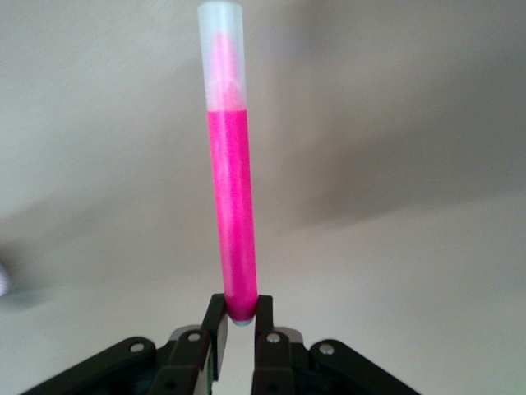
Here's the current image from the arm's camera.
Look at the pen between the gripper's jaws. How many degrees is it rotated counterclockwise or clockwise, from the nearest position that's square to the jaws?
CCW by 2 deg.
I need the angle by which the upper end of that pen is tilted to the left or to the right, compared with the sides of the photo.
Left by 5 deg.
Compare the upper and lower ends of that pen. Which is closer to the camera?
Upper.
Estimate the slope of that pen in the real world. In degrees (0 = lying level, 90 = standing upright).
12 deg.
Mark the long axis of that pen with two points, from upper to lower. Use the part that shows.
<217, 1> and <243, 324>
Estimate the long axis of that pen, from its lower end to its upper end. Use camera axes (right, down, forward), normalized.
[-0.04, -0.94, -0.33]
